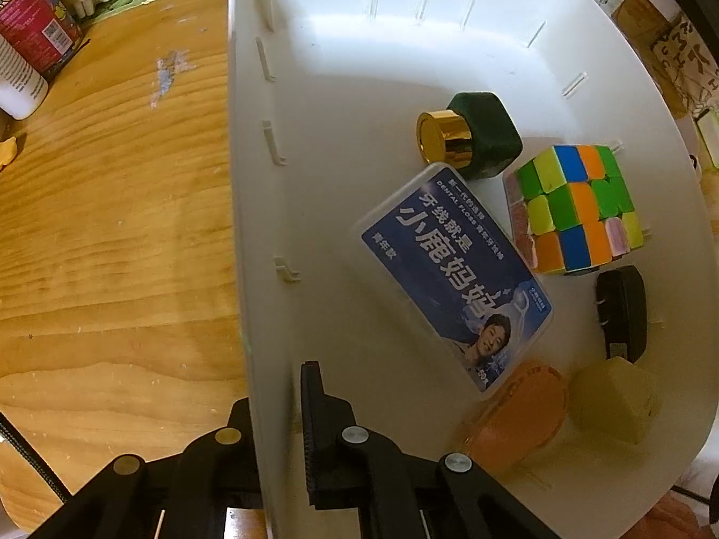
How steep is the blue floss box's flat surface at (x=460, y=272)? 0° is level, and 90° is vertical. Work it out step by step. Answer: Normal (right, down, forward): x=0.16, y=-0.16, z=-0.97
Up: x=0.13, y=-0.17, z=-0.98
Result: 2 degrees
